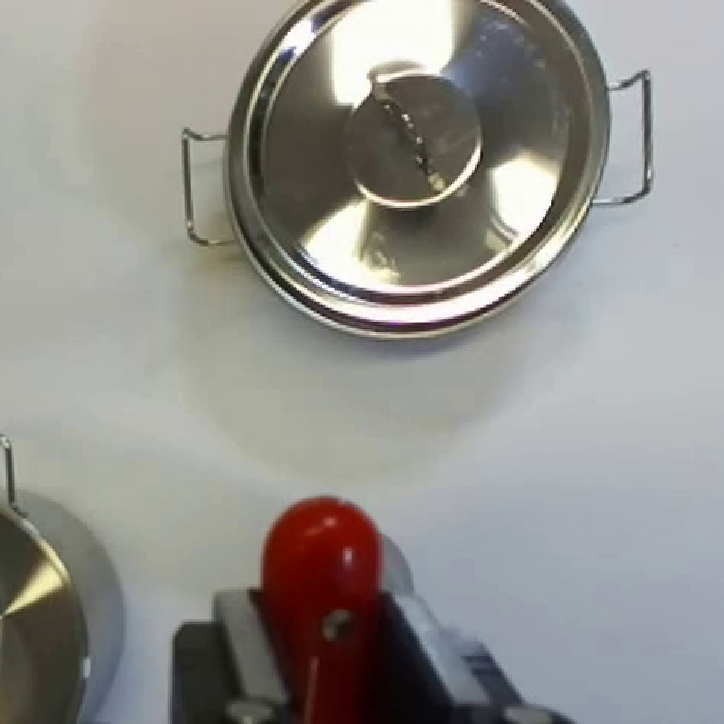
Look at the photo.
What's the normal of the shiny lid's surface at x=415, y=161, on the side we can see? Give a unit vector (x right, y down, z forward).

[-0.02, -0.05, -1.00]

